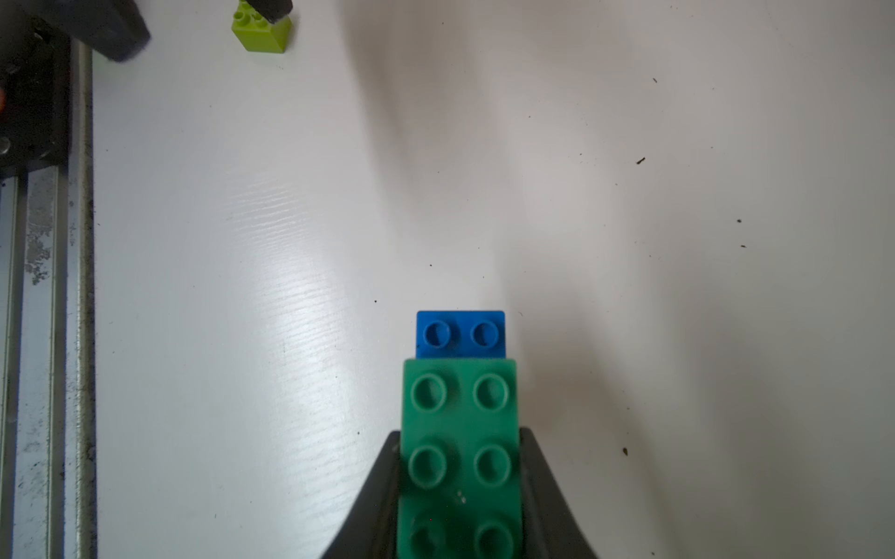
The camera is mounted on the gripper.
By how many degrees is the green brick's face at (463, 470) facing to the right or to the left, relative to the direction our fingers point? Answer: 3° to the left.
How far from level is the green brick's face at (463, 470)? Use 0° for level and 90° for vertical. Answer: 2°.
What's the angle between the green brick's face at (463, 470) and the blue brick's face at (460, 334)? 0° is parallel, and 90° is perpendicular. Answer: 5°.
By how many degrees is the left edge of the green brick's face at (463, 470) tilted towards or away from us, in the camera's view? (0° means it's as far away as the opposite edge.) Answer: 0°.
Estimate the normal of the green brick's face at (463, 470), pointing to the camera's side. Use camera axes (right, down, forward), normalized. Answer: x=-0.05, y=-0.20, z=-0.98
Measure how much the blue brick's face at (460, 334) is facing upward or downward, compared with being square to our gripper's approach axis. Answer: 34° upward.
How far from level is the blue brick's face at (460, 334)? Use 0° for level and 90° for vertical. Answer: 6°.
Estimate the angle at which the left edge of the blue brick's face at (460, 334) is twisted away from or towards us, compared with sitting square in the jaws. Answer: 1° away from us.
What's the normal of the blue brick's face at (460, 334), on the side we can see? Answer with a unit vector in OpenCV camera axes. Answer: x=-0.03, y=-0.11, z=-0.99
